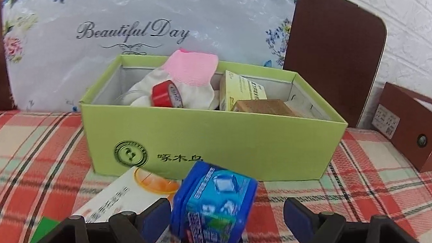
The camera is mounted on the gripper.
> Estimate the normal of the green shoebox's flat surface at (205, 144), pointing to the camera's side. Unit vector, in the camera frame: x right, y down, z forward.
(0.10, 0.54, -0.83)
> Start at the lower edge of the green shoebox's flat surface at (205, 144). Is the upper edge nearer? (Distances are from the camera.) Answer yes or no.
yes
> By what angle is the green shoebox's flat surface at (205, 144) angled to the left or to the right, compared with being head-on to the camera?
to the right by 5°
